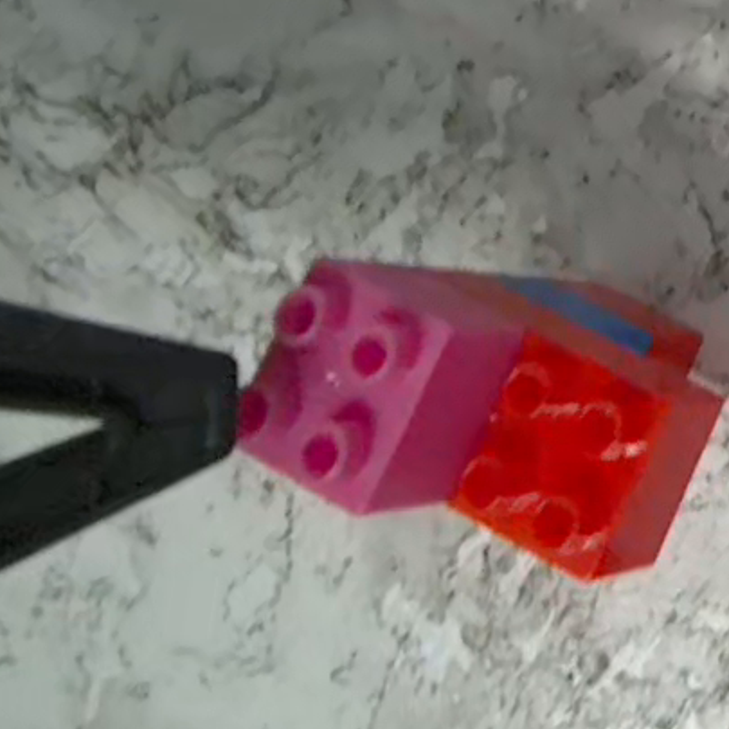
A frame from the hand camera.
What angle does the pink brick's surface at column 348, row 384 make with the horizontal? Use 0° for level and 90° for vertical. 3°
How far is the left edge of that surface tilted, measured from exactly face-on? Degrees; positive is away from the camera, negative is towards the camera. 40
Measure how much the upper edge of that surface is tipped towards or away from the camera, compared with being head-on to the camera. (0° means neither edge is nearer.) 4° away
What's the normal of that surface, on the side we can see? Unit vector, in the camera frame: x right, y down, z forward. x=-0.64, y=-0.06, z=-0.76
